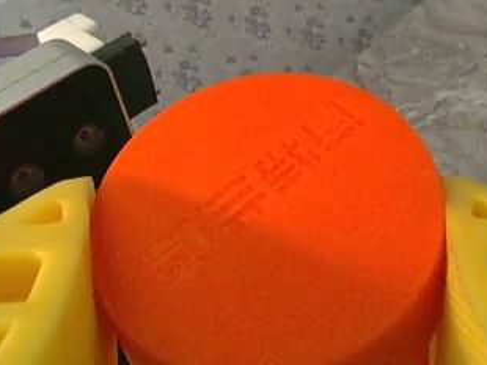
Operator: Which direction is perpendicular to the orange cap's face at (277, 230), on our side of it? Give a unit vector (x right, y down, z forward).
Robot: x=-0.09, y=-0.55, z=-0.83
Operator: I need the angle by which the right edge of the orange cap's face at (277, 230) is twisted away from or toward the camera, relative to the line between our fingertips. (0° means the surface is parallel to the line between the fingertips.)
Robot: Toward the camera by 3°
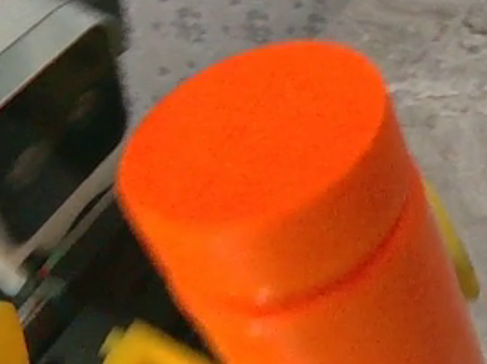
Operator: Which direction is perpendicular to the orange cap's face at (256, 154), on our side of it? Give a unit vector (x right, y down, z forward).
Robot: x=-0.32, y=-0.66, z=-0.68
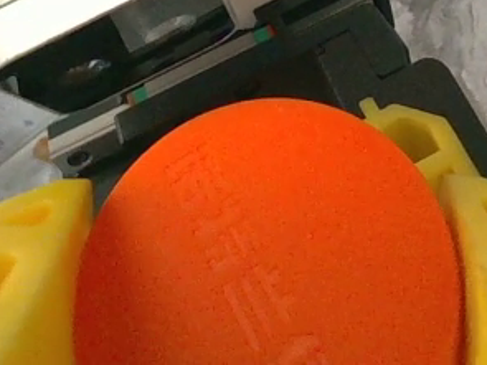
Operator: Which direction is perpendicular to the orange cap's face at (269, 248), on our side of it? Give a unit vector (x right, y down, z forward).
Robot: x=-0.16, y=-0.29, z=-0.94
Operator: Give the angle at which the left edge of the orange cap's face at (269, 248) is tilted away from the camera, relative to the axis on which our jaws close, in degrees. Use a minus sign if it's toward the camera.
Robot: 7
